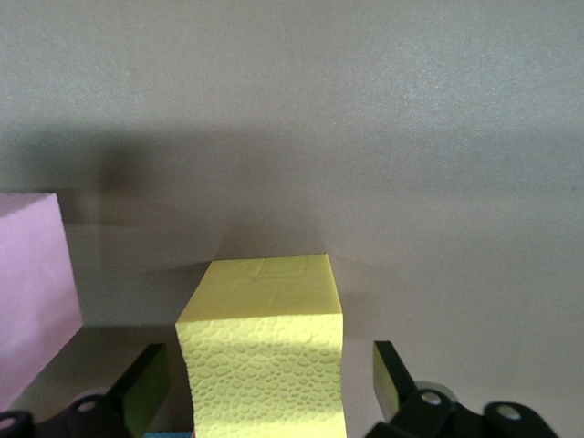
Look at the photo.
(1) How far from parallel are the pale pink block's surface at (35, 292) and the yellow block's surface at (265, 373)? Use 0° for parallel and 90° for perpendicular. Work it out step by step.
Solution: Normal (right, down, forward): x=0.99, y=-0.10, z=0.10
Other normal: x=0.00, y=0.23, z=-0.97
Result: 83°.
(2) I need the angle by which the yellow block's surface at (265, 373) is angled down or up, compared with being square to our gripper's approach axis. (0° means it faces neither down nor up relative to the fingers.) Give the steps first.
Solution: Normal (right, down, forward): x=0.00, y=0.23, z=-0.97
Fingers: x=0.00, y=-0.11, z=0.99
Result: 7° down.
